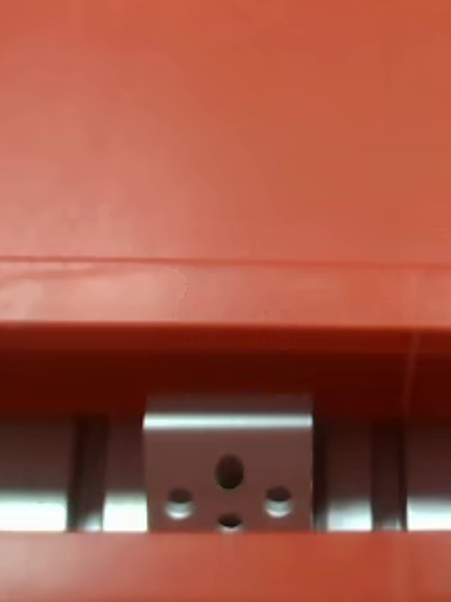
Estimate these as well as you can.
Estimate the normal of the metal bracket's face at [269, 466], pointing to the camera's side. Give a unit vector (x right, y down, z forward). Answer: x=-0.09, y=0.46, z=-0.89
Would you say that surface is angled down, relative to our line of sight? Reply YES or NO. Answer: YES
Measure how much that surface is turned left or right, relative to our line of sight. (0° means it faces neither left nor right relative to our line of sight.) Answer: Left by 3 degrees.
